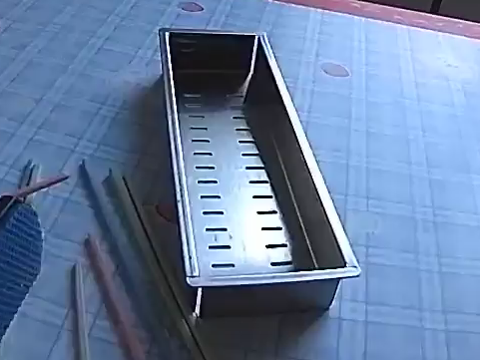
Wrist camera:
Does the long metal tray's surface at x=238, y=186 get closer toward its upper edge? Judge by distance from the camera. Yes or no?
no
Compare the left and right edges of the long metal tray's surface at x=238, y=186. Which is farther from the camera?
right
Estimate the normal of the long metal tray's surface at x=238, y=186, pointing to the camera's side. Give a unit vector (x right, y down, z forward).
x=0.12, y=-0.74, z=-0.66
